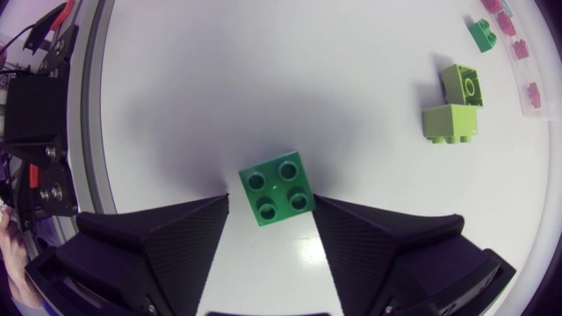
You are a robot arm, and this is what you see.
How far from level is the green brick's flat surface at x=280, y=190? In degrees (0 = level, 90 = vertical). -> 1°.
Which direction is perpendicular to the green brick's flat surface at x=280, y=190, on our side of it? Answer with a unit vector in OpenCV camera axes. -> [0.01, 0.06, -1.00]
